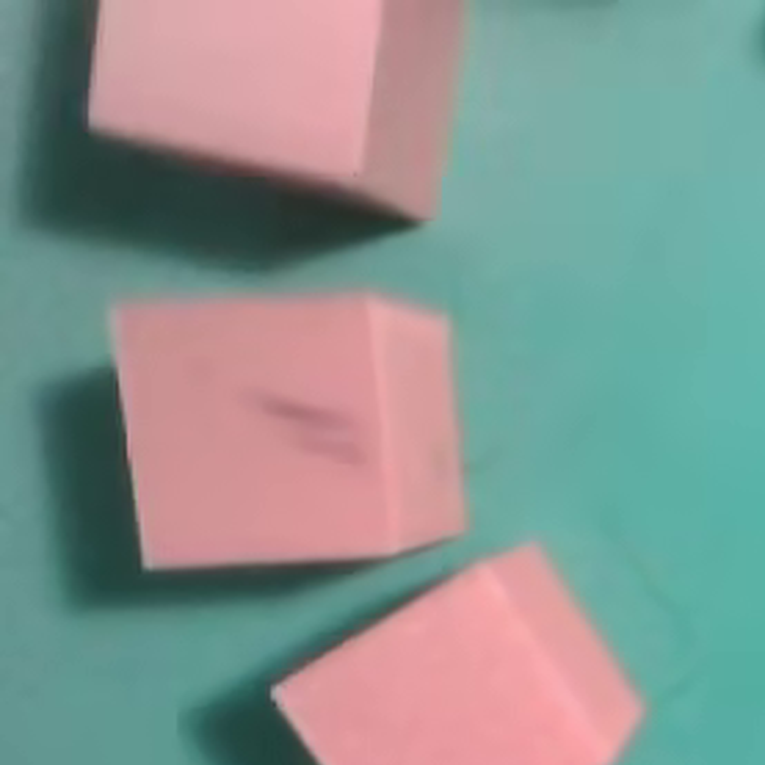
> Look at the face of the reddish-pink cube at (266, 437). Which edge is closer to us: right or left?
Right
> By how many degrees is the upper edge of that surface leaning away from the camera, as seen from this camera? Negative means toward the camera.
-4
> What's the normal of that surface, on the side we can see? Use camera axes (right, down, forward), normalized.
[-0.31, 0.03, -0.95]
